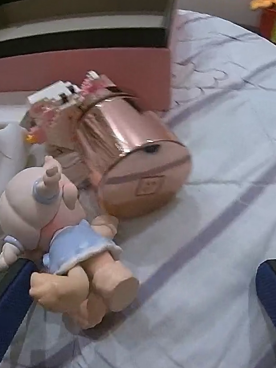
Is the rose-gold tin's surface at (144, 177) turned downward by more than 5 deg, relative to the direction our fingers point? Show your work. Normal (right, down, forward): [0.39, 0.57, -0.73]
Fingers: [0.03, -0.25, 0.97]
Result: Yes
